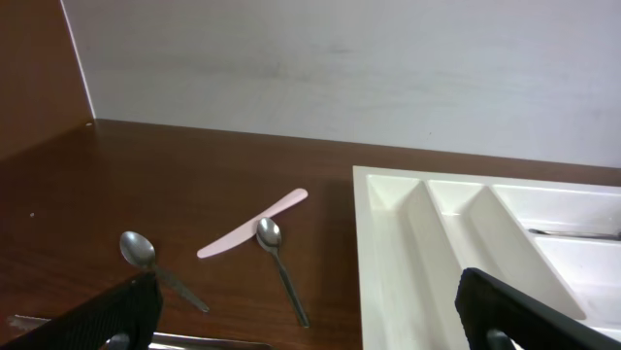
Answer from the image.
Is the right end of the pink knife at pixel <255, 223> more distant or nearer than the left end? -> More distant
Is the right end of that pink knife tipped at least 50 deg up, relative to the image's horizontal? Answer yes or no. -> No
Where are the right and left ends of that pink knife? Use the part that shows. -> <305, 189> and <200, 260>
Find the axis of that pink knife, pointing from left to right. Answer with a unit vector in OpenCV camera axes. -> (0.61, -0.38, 0.70)
